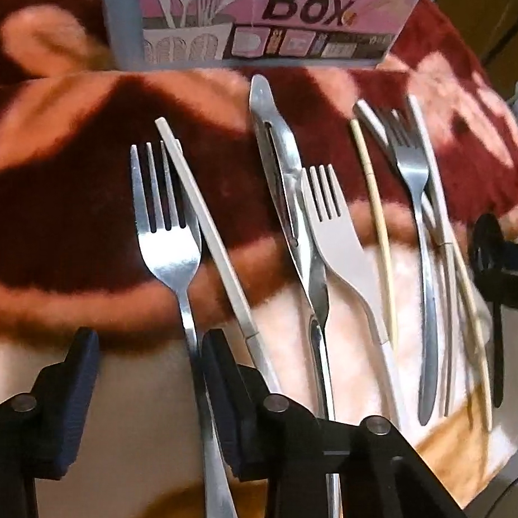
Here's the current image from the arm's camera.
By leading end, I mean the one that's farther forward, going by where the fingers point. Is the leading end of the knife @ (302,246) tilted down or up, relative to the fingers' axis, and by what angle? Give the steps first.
Ends: upper (251,76); lower (328,420)
Axis, lower to upper (right, down, forward): (-0.21, -0.97, 0.11)
Fingers: (-0.30, -0.29, 0.91)
Result: up by 63°

